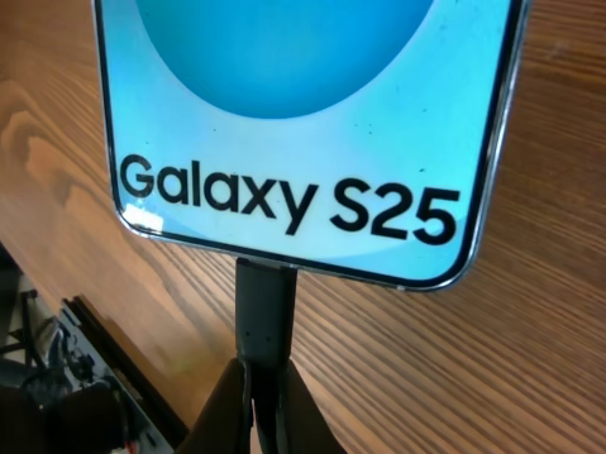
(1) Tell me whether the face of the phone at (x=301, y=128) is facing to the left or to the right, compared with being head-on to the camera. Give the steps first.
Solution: Normal (right, down, forward): (-0.31, 0.27, -0.91)
Result: Left
